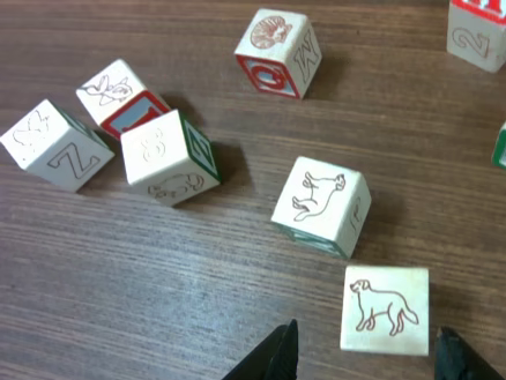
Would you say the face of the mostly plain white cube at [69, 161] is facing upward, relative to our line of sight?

No.

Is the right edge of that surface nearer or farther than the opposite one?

Farther.

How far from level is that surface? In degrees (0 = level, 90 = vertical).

87°.

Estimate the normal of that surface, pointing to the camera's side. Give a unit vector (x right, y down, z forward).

x=0.56, y=0.57, z=-0.60

